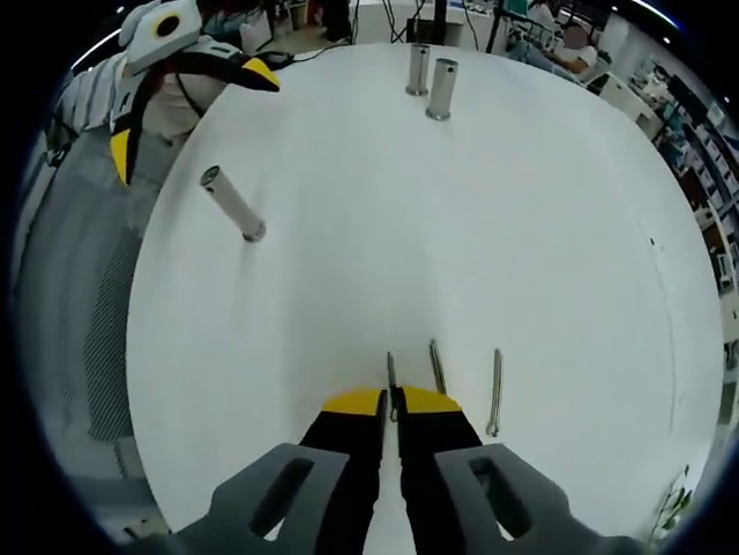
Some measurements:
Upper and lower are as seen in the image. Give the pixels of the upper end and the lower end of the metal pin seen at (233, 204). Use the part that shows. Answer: (206, 170) and (262, 238)
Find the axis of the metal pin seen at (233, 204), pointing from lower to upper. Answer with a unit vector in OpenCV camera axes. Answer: x=-0.06, y=-0.33, z=-0.94
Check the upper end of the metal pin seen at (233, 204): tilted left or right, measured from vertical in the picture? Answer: left
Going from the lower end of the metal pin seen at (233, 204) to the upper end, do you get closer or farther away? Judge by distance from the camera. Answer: closer
